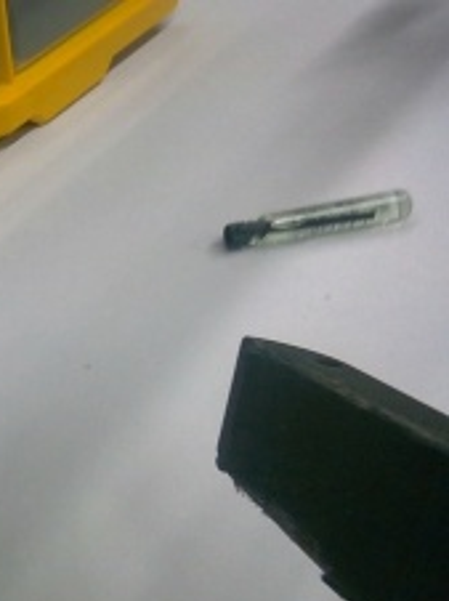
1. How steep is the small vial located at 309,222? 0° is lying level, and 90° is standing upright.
0 deg
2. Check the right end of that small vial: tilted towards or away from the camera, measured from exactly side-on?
away
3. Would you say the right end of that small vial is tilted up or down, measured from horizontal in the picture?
up
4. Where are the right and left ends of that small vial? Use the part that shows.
411,203 and 224,238
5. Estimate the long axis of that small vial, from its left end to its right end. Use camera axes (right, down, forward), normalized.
(0.92, -0.17, 0.35)
